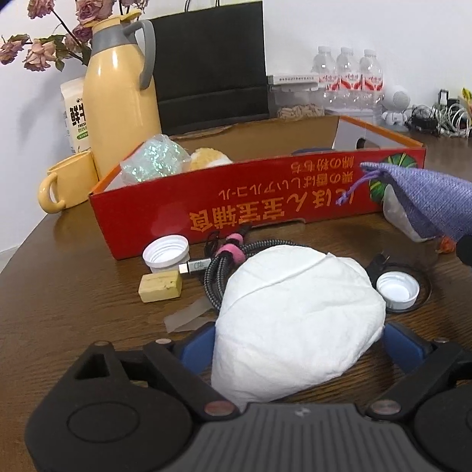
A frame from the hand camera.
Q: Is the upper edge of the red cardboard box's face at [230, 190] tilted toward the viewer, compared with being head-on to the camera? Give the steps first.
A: Normal (right, down, forward): (0.11, 0.54, -0.83)
Result: Yes.
